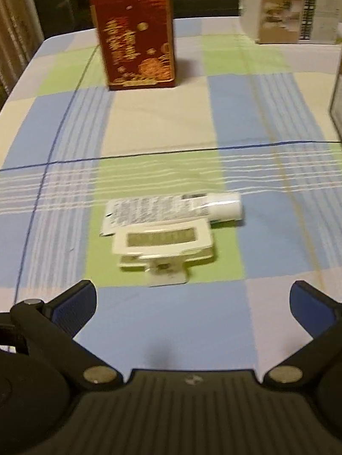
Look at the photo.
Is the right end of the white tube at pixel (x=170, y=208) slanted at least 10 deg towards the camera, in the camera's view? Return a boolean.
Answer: true
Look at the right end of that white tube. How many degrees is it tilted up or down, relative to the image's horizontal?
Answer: up by 4 deg
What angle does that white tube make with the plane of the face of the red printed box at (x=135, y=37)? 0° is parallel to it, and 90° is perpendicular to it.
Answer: 5 deg
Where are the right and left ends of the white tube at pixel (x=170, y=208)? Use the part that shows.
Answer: (x=242, y=204) and (x=98, y=213)
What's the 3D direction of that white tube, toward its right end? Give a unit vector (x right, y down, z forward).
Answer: [0.95, -0.05, -0.30]
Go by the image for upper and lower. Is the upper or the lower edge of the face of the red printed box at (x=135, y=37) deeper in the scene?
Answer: lower
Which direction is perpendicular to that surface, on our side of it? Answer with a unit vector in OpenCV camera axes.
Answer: [-0.05, 0.83, -0.56]
